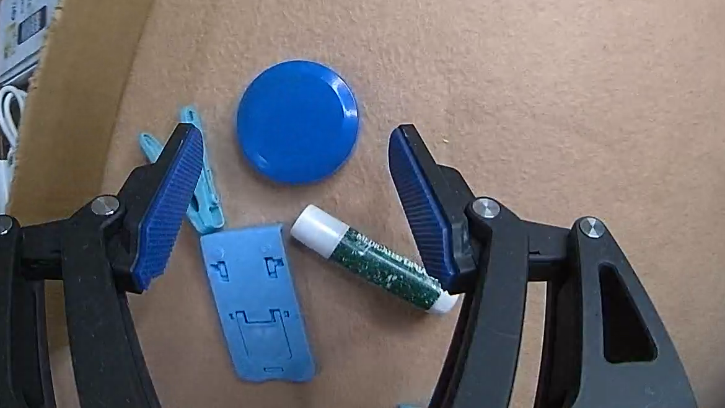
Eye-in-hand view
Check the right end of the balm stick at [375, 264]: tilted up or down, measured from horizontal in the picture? Down
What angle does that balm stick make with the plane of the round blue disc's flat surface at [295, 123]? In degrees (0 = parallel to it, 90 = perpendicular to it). 3°
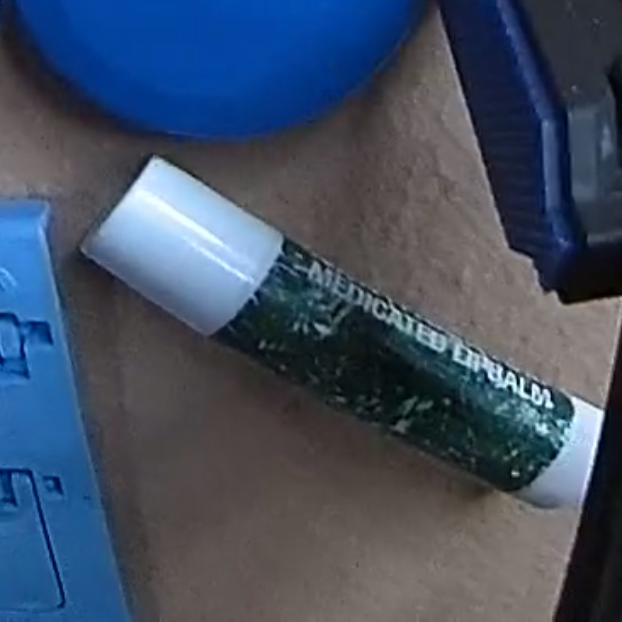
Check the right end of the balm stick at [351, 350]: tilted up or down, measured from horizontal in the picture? Down
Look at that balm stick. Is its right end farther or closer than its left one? Farther
